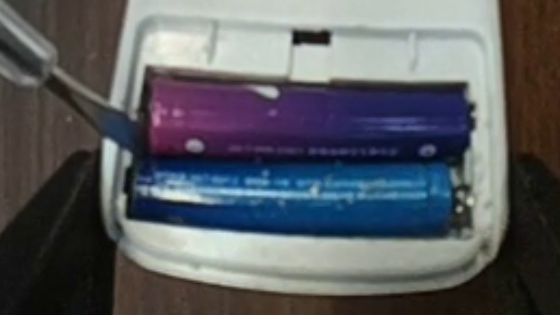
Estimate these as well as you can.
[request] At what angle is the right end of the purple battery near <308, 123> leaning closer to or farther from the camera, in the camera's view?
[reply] 0°.
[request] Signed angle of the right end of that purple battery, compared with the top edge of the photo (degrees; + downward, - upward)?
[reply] 2
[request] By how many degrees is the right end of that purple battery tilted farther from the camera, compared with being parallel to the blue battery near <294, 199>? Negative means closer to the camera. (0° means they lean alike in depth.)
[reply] 0
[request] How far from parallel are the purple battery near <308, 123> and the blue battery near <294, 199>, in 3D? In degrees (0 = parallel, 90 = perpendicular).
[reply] 2°.
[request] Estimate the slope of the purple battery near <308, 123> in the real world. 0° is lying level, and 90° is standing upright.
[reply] 36°.
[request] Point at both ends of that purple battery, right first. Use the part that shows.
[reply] <472, 125> and <146, 111>
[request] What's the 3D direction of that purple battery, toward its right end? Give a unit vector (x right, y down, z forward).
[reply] x=1.00, y=0.06, z=-0.04
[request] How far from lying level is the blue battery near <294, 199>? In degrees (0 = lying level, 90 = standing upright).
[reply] 36°.
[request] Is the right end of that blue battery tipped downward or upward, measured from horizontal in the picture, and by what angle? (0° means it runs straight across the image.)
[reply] 1° down.
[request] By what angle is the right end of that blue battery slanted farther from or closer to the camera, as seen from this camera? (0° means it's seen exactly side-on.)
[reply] 1° closer.
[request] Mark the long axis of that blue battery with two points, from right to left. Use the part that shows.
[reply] <459, 197> and <130, 190>
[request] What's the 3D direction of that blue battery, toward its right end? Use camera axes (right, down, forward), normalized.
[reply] x=1.00, y=0.03, z=-0.04
